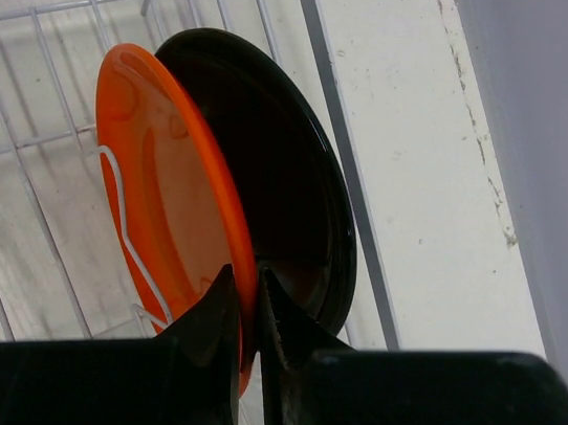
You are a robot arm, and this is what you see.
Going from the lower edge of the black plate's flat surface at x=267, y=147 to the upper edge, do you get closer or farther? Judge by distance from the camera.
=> closer
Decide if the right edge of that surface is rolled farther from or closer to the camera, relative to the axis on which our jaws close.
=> closer to the camera
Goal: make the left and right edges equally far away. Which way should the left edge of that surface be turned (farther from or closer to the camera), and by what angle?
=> turn it 44 deg closer to the camera
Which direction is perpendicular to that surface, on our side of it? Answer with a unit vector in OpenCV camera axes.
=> (-0.65, 0.32, -0.69)
